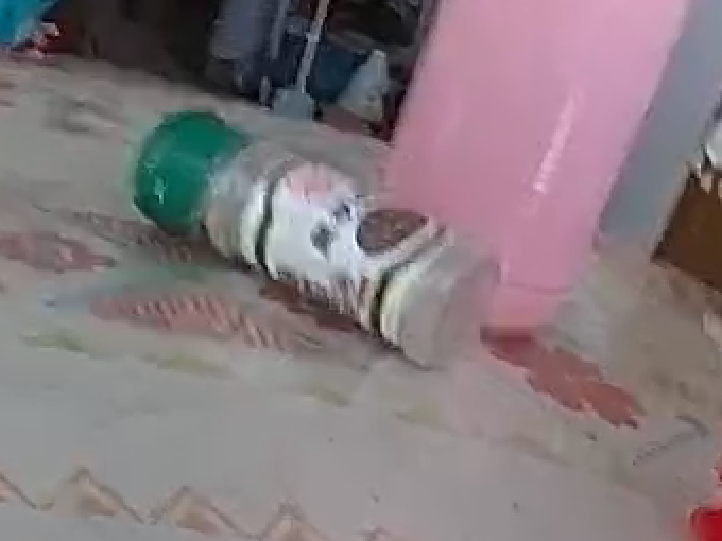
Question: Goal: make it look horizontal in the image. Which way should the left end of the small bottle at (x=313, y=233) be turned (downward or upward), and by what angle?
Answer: turn it down by 27°

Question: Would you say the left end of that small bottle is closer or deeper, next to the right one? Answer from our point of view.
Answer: deeper

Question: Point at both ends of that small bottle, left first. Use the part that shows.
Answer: (x=139, y=150) and (x=481, y=327)

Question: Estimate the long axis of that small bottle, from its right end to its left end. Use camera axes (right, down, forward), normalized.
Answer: (-0.81, -0.45, 0.37)

